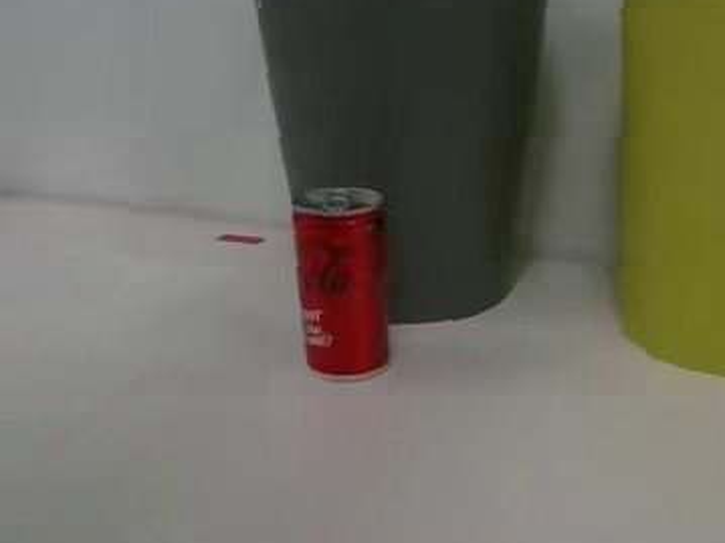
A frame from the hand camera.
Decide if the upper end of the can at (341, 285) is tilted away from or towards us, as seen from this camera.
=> Towards.
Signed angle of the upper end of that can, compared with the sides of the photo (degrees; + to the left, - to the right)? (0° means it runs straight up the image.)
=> 6
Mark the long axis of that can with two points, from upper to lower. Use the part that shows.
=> (331, 189) and (350, 379)
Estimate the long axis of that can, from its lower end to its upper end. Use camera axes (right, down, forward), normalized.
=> (-0.07, -0.94, -0.33)
